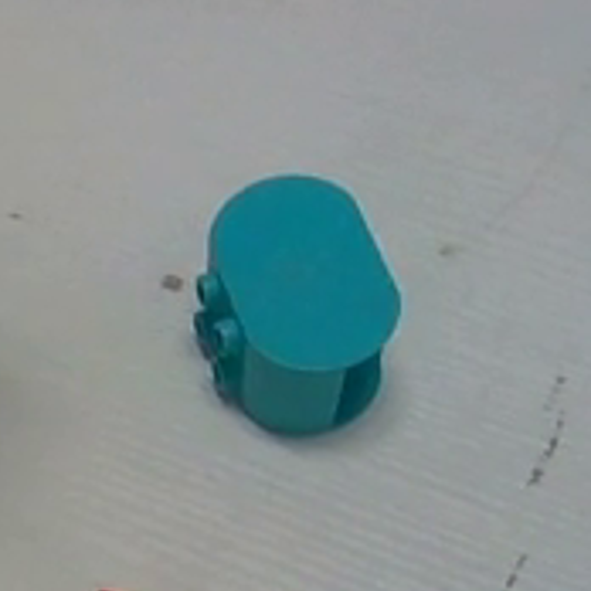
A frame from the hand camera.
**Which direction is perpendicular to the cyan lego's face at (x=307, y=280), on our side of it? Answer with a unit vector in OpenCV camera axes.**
x=0.06, y=-0.58, z=-0.81

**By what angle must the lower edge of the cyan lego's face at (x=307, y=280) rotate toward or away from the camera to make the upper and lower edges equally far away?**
Turn it 36° away from the camera.

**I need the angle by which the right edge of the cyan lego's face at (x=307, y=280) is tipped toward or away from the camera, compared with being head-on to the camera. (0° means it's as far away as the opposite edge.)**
5° away from the camera.

